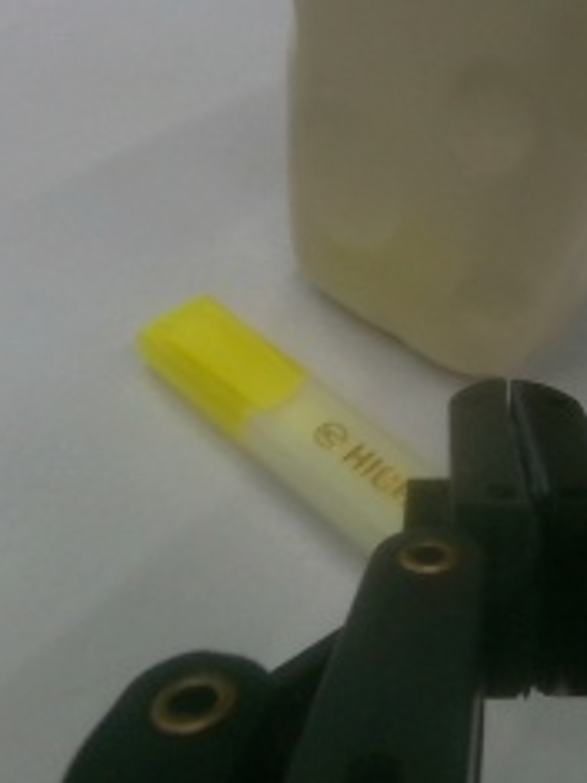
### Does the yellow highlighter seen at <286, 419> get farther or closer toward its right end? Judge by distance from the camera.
Closer.

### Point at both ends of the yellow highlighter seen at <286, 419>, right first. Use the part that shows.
<406, 519> and <160, 312>

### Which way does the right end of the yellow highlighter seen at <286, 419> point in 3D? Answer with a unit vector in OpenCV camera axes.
x=0.68, y=0.57, z=-0.47

